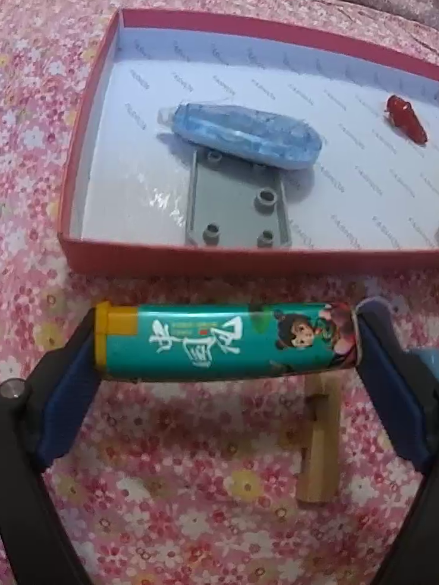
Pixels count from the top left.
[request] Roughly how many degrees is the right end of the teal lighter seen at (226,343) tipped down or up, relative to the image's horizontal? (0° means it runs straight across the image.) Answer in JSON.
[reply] {"direction": "up", "degrees": 2}
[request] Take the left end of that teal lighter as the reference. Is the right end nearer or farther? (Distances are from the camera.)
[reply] farther
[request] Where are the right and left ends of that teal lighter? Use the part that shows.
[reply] (357,334) and (94,342)
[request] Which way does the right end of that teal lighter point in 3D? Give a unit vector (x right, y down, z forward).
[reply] (0.99, -0.01, 0.13)
